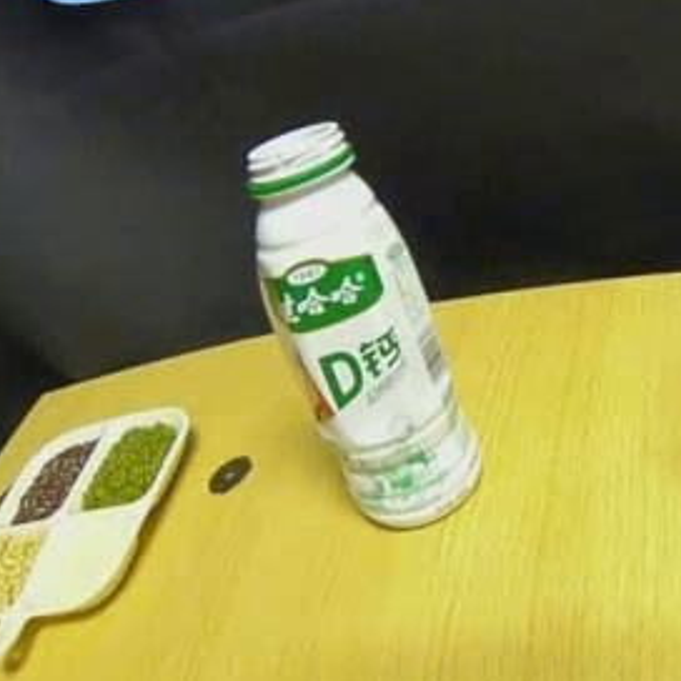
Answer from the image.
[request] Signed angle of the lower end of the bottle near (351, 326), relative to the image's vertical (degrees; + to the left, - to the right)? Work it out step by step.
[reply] Ends: lower (433, 519); upper (293, 131)
Result: -20
